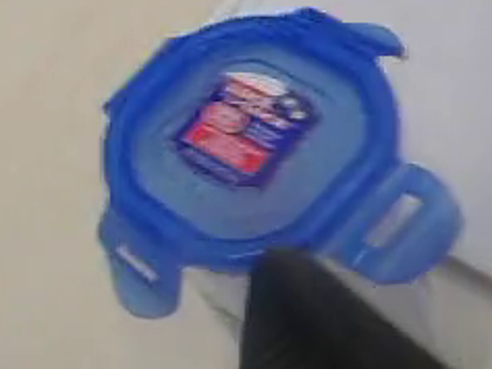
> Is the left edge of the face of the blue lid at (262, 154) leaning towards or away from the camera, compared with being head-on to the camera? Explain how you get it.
Normal (right, down, forward): x=-0.26, y=-0.55, z=-0.80
Result: away
